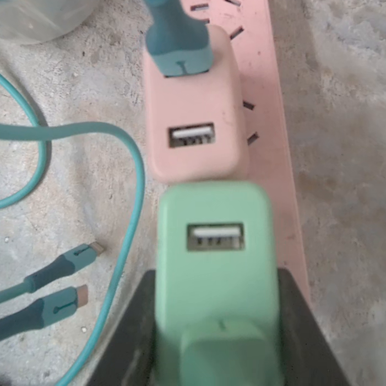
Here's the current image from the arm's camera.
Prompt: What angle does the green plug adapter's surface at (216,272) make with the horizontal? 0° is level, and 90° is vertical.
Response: 8°

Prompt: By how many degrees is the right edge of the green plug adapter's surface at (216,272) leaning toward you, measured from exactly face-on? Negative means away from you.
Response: 1

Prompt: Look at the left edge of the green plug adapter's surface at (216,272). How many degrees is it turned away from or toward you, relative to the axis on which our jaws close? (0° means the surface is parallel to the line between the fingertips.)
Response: 1° away

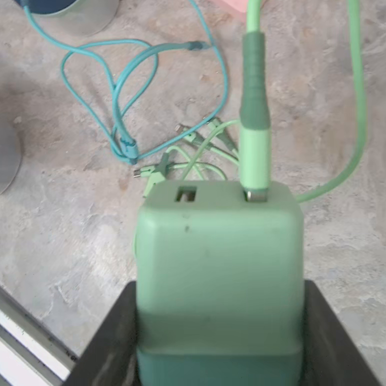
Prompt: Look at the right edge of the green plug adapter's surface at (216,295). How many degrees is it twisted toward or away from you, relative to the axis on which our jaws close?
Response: 1° toward

